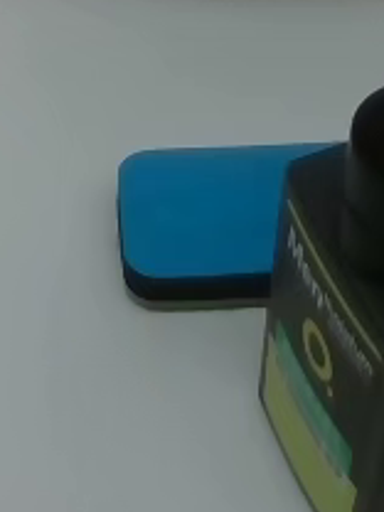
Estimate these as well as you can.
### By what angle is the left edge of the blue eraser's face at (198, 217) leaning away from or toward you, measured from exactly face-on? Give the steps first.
Normal (right, down, forward): (0.06, -0.55, -0.84)
Result: Toward by 4°.

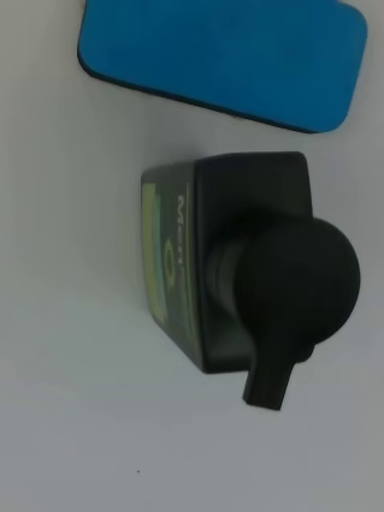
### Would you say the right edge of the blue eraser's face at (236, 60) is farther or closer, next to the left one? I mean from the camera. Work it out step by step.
Normal (right, down, forward): (0.23, 0.15, -0.96)
Result: Farther.

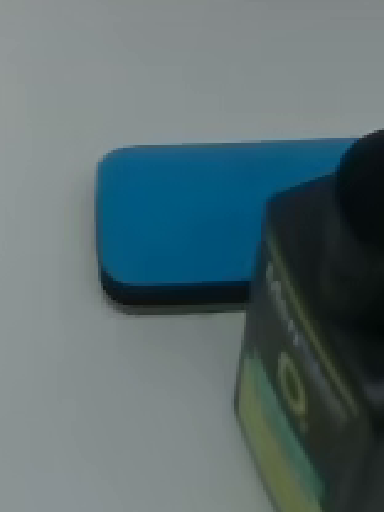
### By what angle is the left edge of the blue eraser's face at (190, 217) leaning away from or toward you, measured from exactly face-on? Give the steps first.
Normal (right, down, forward): (0.08, -0.49, -0.87)
Result: Toward by 5°.

